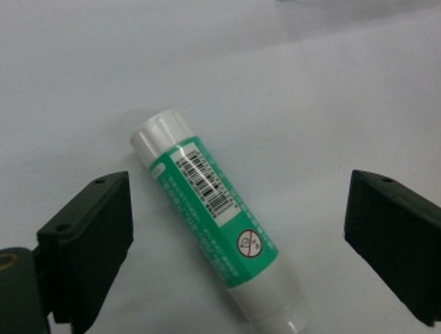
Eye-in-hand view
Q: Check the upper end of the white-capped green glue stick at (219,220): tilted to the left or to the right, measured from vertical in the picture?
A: left
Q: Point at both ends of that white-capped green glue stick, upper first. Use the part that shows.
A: (149,119) and (297,333)
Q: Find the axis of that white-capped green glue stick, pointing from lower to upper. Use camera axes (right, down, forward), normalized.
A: (-0.57, -0.82, 0.08)
